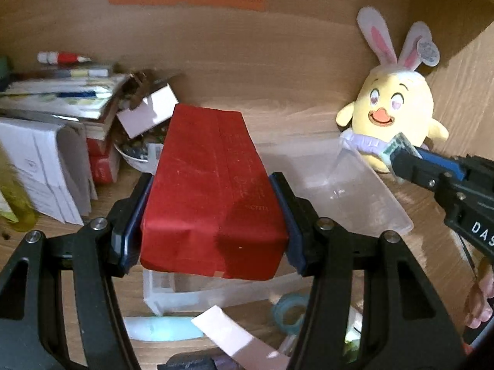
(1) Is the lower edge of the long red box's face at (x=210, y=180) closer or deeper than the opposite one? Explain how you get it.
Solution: Normal (right, down, forward): x=0.24, y=-0.78, z=-0.58
Result: Closer
